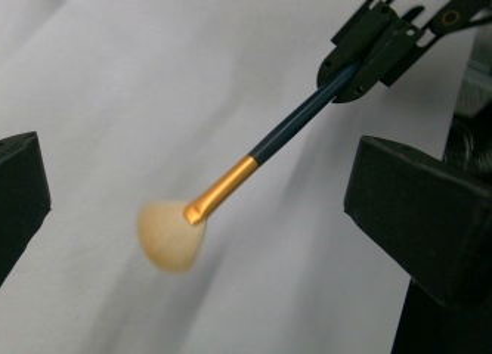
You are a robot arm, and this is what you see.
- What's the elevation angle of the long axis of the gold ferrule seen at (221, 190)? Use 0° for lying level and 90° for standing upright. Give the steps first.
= Ends: left (188, 220); right (254, 159)
Axis, right to left (right, down, forward): (-0.73, 0.68, -0.04)
Up: (0.26, -0.37, -0.89)
Result: 24 degrees
